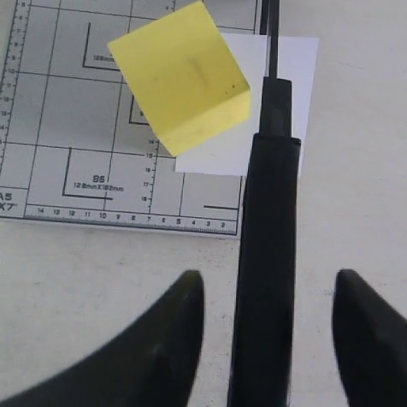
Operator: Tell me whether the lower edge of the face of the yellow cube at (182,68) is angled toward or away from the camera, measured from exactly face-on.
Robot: Toward the camera
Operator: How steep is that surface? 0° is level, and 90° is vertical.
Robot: 0°
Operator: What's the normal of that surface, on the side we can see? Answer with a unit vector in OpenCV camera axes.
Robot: x=-0.10, y=-0.11, z=-0.99
